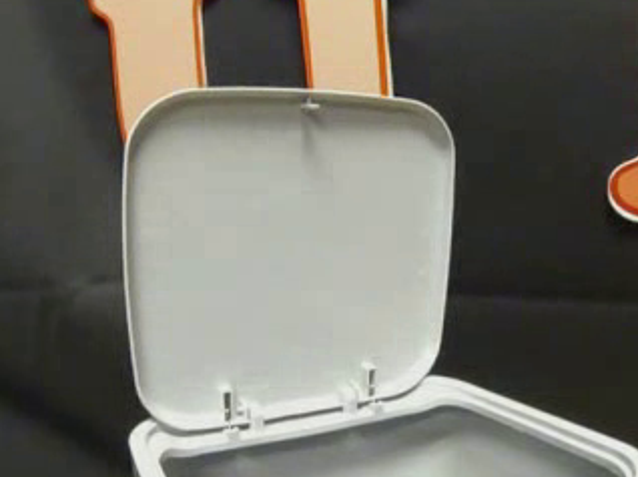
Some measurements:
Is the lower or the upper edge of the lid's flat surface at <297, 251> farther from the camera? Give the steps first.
Normal (right, down, forward): [0.45, 0.11, -0.89]
Result: The lower edge
